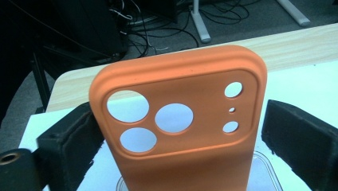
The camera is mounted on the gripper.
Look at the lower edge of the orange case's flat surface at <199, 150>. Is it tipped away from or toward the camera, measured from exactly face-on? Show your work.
Normal (right, down, forward): [0.07, 0.50, -0.86]
Result: Away from the camera
